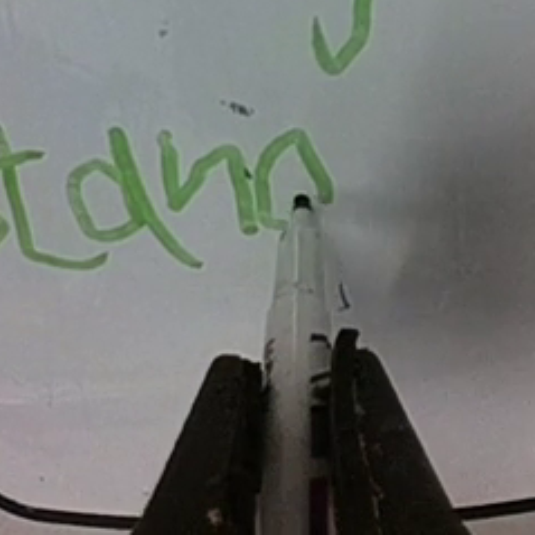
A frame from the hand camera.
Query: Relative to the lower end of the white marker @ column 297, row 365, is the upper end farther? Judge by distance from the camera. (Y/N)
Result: Y
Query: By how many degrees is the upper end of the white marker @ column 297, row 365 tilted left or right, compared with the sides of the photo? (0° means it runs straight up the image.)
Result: 1° right
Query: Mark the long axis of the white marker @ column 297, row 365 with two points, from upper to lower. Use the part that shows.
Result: column 300, row 195 and column 293, row 534
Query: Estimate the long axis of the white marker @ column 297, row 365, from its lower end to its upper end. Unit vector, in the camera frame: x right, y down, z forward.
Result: (0.05, -0.47, 0.88)
